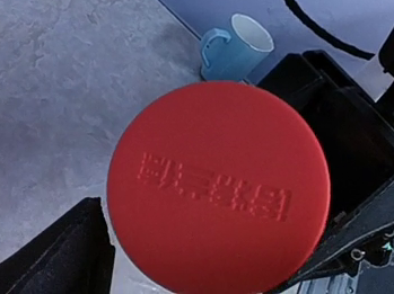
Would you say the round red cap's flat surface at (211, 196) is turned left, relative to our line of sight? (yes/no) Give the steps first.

Normal (right, down, forward): [-0.22, -0.18, -0.96]
Result: yes

